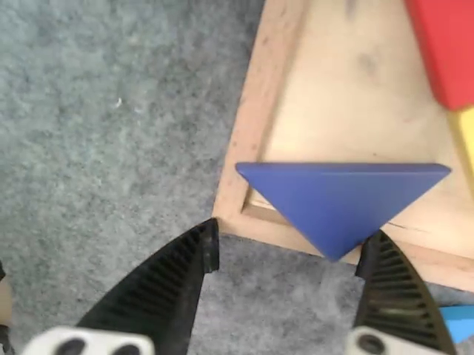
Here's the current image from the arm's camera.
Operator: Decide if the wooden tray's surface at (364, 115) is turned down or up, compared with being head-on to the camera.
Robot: down
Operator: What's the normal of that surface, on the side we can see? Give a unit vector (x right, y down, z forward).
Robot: x=-0.07, y=0.47, z=-0.88
